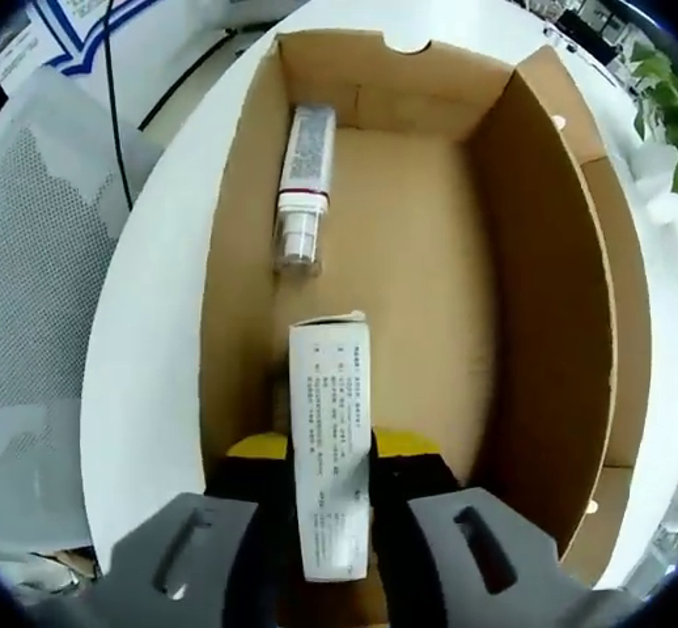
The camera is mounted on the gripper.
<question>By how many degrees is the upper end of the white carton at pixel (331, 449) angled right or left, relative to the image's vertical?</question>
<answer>1° left</answer>
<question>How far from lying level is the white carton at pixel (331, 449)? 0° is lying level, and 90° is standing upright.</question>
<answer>6°</answer>
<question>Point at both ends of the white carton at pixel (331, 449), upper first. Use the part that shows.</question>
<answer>(328, 312) and (334, 581)</answer>
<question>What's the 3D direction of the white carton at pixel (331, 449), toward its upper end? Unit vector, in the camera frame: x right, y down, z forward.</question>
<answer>x=-0.03, y=-0.97, z=0.23</answer>
